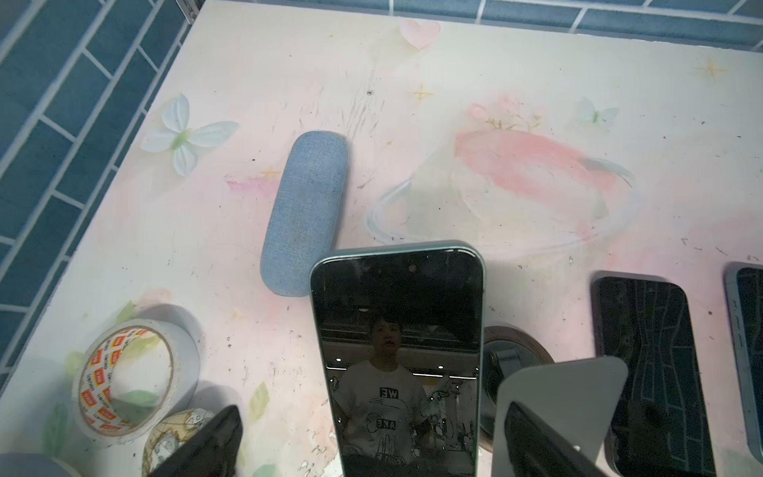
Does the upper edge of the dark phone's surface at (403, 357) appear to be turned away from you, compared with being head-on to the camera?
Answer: Nope.
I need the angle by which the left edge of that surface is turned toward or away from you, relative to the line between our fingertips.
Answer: Away by 5 degrees.
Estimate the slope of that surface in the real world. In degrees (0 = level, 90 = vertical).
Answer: 37 degrees.
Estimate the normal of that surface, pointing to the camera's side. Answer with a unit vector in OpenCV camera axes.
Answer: x=-0.03, y=0.26, z=-0.96
